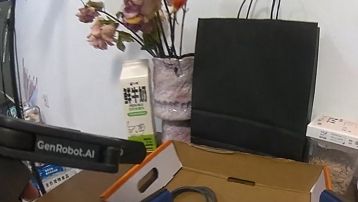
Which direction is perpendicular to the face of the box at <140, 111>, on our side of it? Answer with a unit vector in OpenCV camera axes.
(0.01, 0.25, -0.97)
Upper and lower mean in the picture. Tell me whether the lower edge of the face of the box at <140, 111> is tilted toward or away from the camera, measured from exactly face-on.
Away from the camera.
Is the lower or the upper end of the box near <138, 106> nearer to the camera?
The upper end.
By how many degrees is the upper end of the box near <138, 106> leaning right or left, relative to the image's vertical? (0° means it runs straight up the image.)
7 degrees left.
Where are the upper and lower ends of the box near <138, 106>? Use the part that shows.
<133, 59> and <145, 152>
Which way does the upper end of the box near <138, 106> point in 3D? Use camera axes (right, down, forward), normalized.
(-0.08, -0.97, -0.22)
